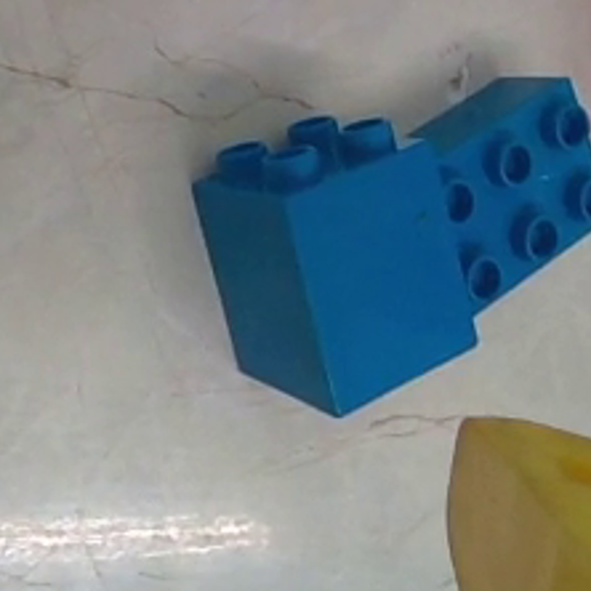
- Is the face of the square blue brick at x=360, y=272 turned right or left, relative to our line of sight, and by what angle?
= right by 37 deg
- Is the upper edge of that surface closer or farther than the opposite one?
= closer
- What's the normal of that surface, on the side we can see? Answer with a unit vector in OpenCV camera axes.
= x=0.54, y=0.15, z=-0.83
